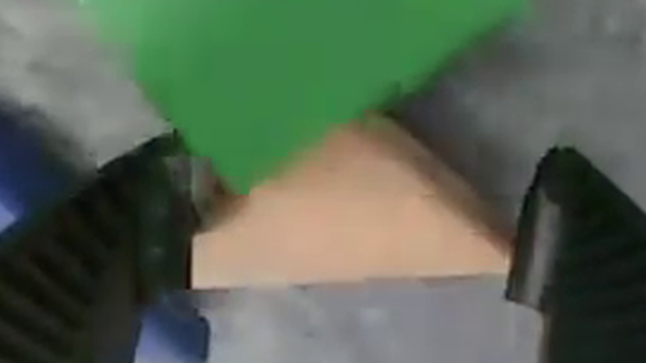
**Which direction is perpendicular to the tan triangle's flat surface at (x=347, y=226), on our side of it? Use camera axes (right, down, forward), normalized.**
(-0.03, 0.60, -0.80)

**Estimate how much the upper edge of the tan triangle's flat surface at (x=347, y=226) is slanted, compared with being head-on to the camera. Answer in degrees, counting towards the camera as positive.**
39

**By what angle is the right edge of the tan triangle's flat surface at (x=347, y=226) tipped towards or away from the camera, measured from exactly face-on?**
Towards by 1 deg.

